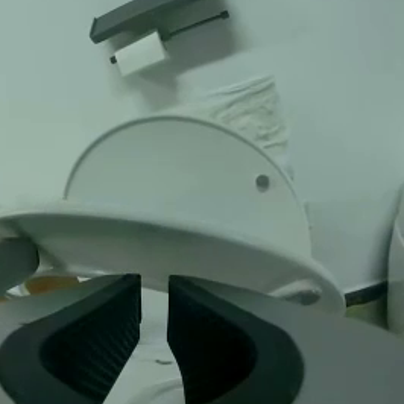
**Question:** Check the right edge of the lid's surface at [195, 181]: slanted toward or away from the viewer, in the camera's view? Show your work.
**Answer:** Normal (right, down, forward): [-0.14, 0.36, -0.92]
Result: Toward the viewer

